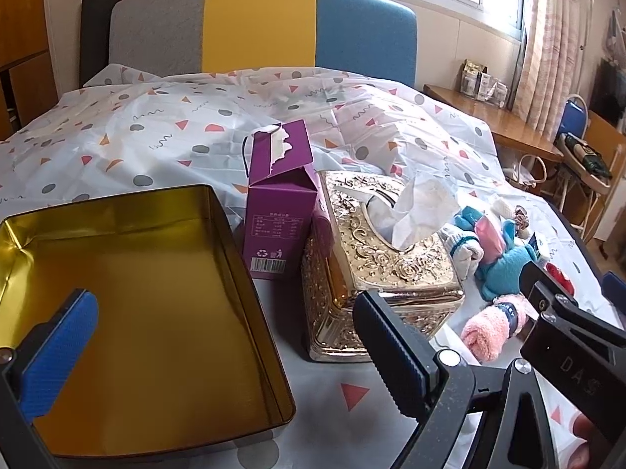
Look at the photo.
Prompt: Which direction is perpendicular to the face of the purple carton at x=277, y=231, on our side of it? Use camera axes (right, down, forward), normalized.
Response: x=0.13, y=0.66, z=-0.74

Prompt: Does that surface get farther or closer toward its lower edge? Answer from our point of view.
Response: Farther.

